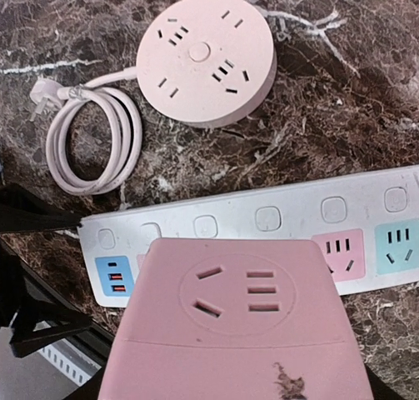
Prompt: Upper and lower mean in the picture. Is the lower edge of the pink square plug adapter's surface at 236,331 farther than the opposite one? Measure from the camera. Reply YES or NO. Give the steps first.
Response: Normal (right, down, forward): x=-0.01, y=-0.89, z=-0.45
Result: NO

